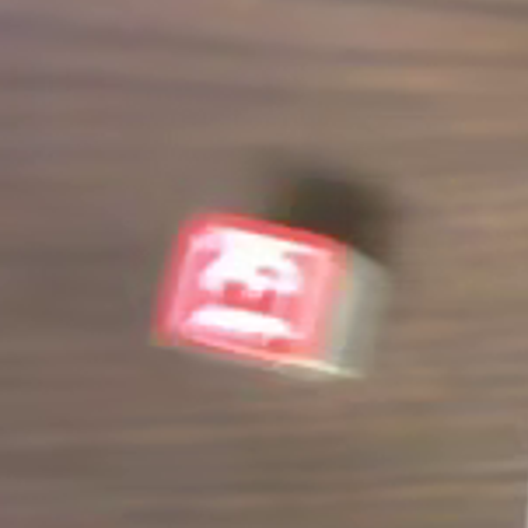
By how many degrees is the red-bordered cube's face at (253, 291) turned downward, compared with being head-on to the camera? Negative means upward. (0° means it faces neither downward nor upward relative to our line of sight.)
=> -9
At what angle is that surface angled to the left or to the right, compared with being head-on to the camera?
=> To the left by 24 deg.
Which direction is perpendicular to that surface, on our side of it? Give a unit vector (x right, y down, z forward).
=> x=-0.40, y=-0.16, z=-0.90
